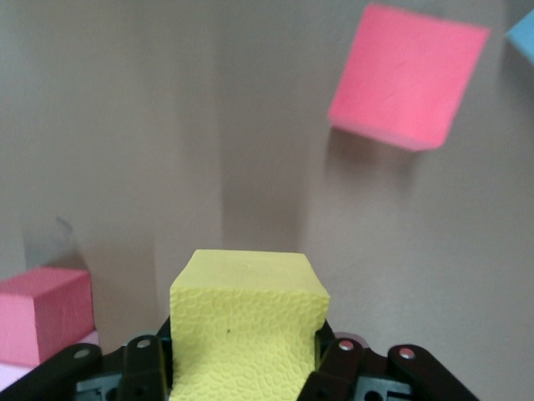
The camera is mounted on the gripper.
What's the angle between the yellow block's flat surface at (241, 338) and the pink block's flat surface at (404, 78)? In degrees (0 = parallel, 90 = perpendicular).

18 deg

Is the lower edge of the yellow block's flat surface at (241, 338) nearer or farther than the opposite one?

Farther

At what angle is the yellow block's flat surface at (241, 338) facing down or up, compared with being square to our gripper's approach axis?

2 deg down

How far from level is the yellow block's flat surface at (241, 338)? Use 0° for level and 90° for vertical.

19 deg

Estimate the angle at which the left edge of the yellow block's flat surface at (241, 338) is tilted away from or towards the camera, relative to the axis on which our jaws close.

6 deg towards the camera

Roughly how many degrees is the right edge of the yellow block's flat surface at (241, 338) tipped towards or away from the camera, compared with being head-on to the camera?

2 deg away from the camera

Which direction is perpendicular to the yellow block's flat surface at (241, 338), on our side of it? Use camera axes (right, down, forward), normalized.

(0.09, 0.11, -0.99)

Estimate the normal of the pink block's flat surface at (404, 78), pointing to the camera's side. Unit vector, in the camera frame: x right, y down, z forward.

(-0.22, 0.13, -0.97)

